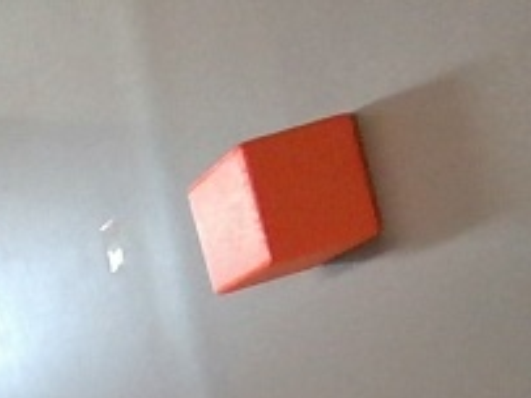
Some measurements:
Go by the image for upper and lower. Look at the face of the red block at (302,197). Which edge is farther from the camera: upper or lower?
upper
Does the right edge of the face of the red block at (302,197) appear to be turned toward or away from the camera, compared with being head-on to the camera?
away
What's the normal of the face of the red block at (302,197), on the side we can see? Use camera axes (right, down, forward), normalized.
[0.45, -0.25, -0.86]
